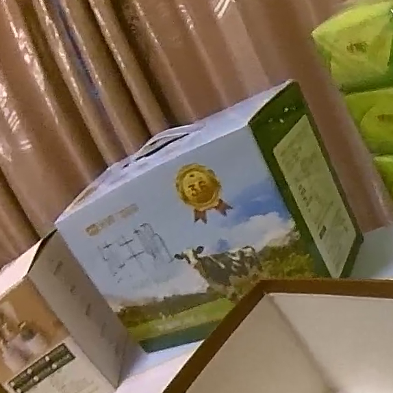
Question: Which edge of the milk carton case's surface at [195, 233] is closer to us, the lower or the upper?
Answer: upper

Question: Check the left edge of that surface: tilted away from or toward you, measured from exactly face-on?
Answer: away

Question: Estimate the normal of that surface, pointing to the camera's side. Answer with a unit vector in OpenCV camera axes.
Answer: x=-0.43, y=0.47, z=-0.77

